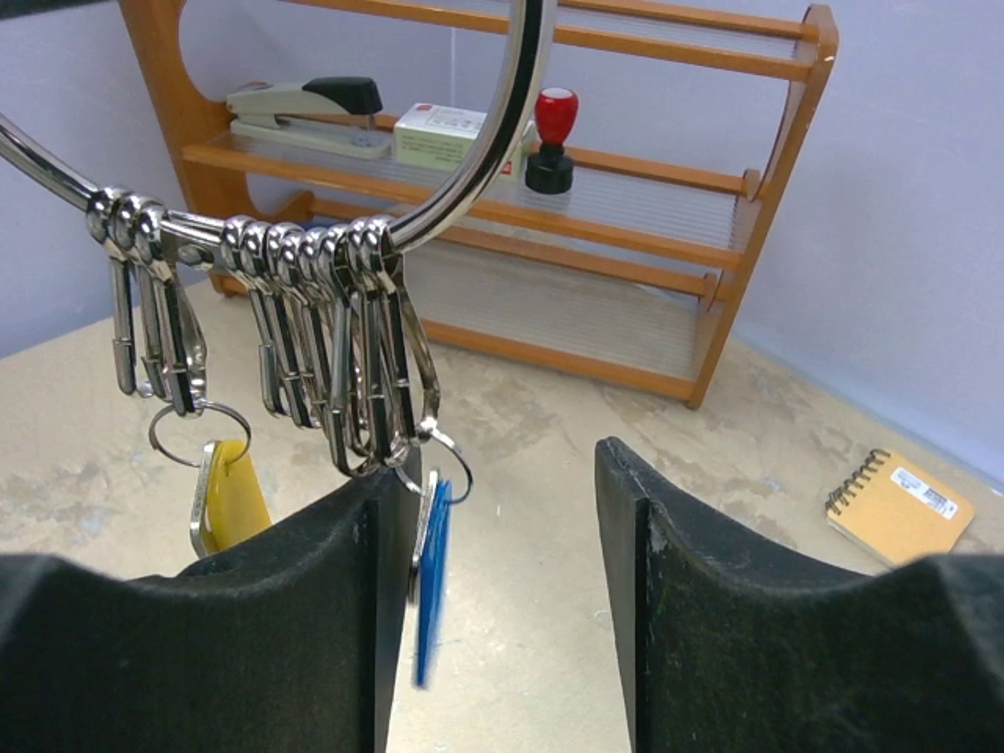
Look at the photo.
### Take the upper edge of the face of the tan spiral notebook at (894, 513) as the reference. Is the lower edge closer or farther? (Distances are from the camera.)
closer

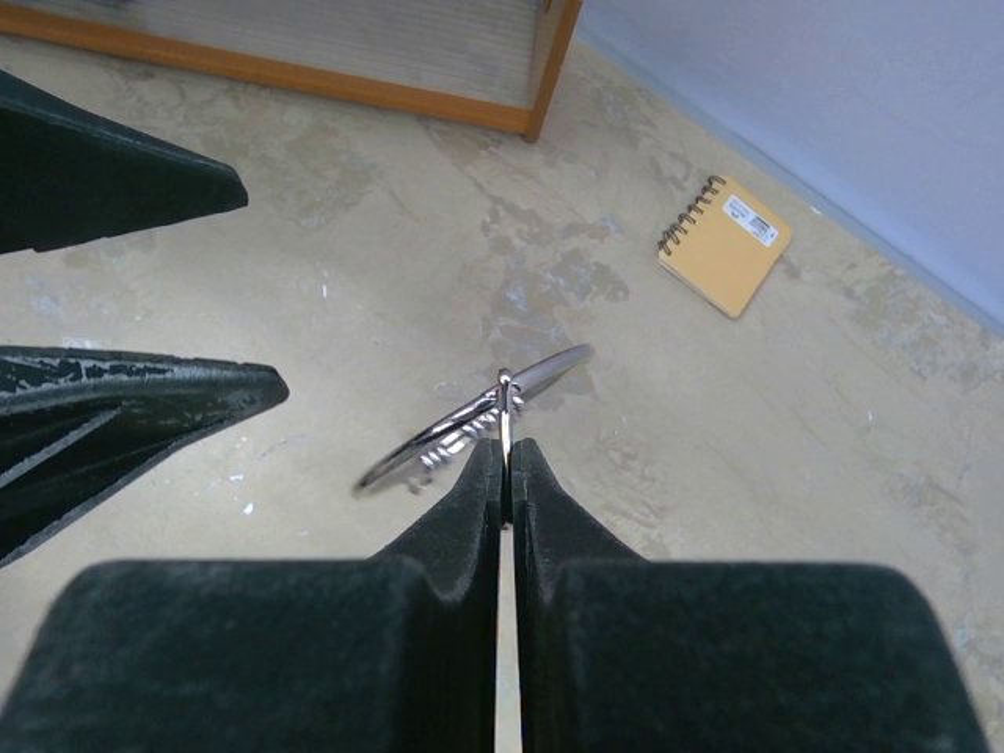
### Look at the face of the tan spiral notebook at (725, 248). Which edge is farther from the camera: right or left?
right

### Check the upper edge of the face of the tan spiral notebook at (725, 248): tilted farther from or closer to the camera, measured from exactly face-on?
farther

